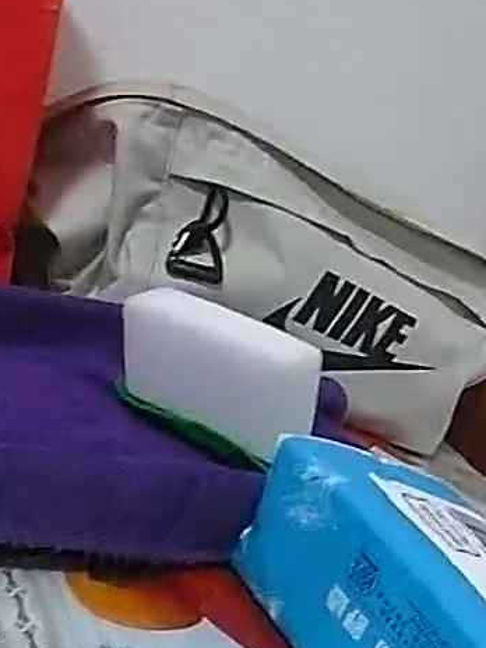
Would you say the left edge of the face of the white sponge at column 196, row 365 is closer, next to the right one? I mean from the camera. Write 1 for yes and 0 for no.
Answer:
0
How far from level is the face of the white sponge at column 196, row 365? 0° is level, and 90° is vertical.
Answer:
75°
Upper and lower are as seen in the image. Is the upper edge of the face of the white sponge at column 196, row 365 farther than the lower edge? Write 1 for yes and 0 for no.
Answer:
0
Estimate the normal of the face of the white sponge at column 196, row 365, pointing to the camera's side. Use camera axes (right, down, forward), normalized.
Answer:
(-0.54, 0.21, -0.82)
